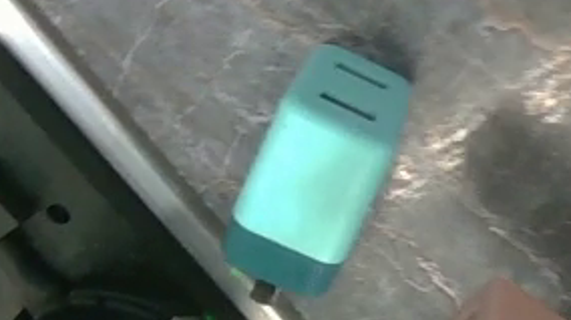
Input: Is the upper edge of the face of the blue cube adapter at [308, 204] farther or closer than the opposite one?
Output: closer
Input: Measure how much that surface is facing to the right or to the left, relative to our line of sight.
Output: 15 deg left
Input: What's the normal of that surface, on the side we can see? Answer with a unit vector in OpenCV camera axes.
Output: [-0.26, 0.38, -0.89]
